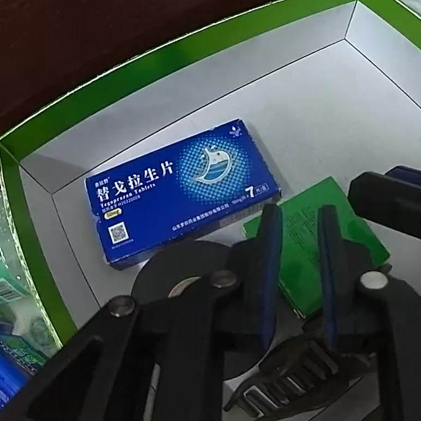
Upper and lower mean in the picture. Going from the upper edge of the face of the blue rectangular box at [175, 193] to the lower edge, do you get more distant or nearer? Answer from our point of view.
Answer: Nearer
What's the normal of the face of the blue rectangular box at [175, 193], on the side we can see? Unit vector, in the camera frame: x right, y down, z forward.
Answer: x=-0.08, y=-0.32, z=-0.94
